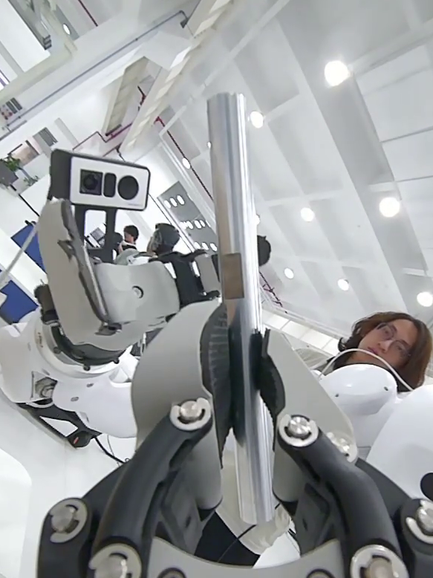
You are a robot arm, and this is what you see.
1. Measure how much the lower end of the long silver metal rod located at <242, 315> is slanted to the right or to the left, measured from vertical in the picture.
right by 4°
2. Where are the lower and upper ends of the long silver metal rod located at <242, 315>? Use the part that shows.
<257, 523> and <226, 93>
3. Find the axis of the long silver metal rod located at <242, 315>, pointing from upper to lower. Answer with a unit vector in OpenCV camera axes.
(0.08, 1.00, 0.02)
